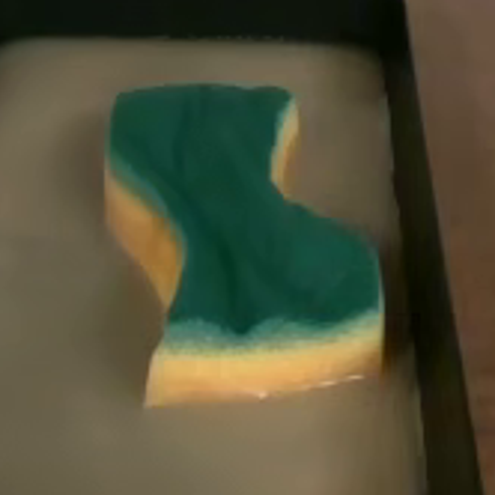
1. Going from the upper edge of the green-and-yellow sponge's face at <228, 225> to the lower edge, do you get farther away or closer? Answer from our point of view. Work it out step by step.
Normal (right, down, forward): (-0.02, -0.67, -0.74)
Result: Closer
